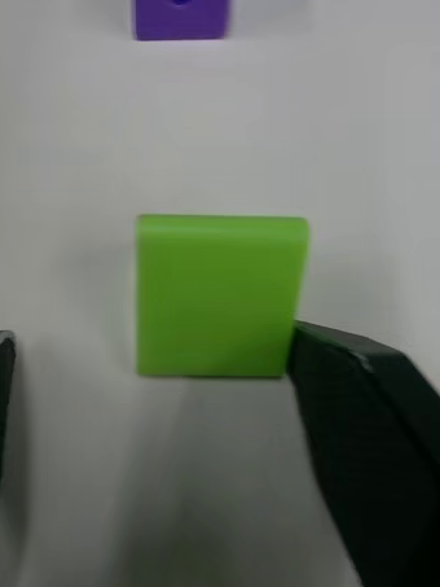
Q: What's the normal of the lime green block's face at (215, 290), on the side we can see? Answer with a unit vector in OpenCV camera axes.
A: x=0.14, y=0.52, z=-0.84
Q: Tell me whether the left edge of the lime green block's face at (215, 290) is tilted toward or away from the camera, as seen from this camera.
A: Toward
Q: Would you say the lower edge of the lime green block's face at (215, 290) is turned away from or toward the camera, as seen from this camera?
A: Away
